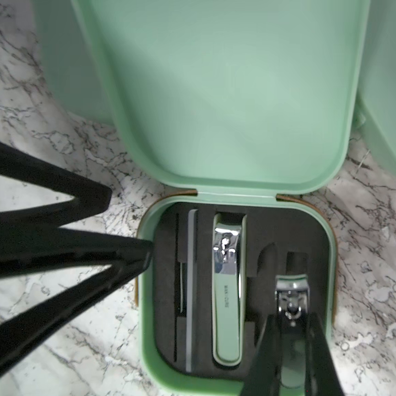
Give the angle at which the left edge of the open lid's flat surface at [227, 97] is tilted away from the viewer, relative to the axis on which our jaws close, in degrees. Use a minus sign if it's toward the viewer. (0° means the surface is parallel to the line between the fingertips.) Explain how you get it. Normal (right, down, forward): x=-0.37, y=0.49, z=-0.79
Line between the fingertips: x=0.92, y=0.01, z=-0.38
Result: 2
